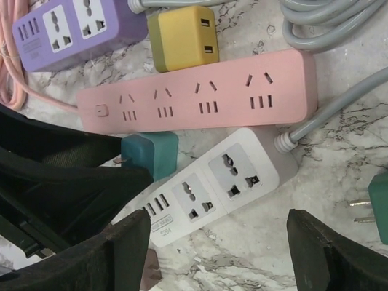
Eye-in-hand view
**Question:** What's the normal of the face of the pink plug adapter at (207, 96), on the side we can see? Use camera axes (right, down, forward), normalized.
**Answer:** x=-0.61, y=0.22, z=-0.76

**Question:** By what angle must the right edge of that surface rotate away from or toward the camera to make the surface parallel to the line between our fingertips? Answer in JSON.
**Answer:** {"turn": "away", "degrees": 32}

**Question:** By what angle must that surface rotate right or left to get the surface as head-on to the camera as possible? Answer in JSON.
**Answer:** {"turn": "right", "degrees": 36}

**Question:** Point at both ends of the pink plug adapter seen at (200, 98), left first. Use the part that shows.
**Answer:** (79, 116) and (316, 82)

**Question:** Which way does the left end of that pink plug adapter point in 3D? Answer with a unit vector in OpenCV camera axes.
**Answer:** x=-0.77, y=0.04, z=0.63

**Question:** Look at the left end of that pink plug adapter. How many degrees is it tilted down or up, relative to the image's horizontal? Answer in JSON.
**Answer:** {"direction": "down", "degrees": 8}

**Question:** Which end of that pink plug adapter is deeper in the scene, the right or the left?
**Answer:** The left end

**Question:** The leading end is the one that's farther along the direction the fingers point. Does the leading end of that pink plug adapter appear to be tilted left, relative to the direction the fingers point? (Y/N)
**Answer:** Y

